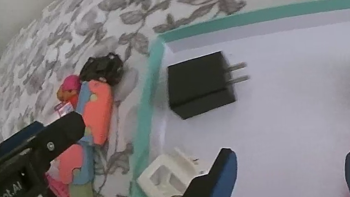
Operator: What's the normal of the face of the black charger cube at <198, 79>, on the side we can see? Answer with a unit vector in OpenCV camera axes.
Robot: x=-0.44, y=-0.40, z=-0.80
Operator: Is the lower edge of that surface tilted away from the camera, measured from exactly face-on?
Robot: Nope
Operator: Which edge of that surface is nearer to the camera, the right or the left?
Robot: The right edge
